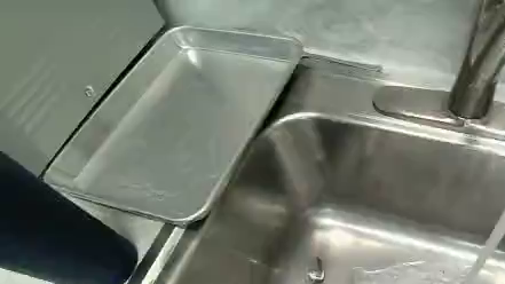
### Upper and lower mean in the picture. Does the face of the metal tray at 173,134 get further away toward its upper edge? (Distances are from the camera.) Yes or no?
yes

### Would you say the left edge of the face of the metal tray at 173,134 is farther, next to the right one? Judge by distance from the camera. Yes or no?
yes

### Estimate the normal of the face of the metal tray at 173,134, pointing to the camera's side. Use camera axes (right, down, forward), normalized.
x=-0.33, y=-0.72, z=-0.61

